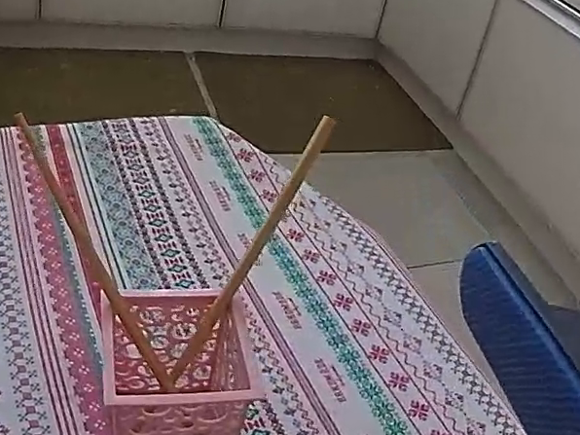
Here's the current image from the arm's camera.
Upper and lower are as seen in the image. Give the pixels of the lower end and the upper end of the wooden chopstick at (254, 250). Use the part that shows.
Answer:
(173, 380) and (331, 117)
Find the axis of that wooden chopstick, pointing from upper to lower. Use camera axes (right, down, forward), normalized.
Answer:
[-0.50, 0.86, 0.05]
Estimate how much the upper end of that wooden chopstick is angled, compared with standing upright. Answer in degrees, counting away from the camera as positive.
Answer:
35
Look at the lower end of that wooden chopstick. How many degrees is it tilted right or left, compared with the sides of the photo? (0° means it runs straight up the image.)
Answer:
Left by 31°.
